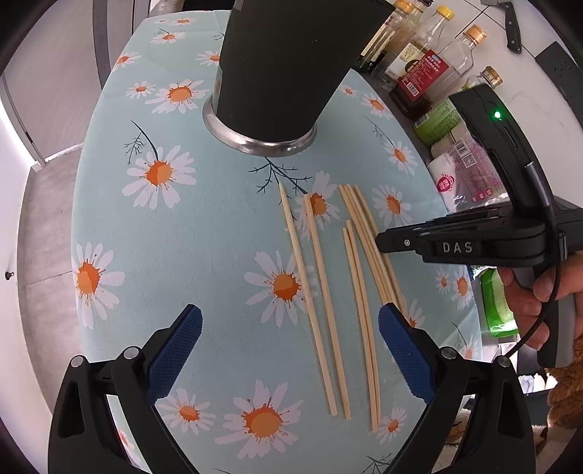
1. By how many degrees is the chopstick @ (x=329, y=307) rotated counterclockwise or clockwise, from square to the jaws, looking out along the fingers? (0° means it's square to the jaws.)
12 degrees CCW
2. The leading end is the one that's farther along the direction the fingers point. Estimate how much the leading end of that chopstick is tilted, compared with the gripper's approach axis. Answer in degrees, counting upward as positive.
61
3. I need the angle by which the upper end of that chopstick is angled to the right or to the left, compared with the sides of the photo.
11 degrees left
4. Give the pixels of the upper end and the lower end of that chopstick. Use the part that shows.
(x=305, y=194) and (x=347, y=419)
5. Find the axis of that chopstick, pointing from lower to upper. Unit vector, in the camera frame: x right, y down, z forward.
[-0.18, -0.95, 0.27]
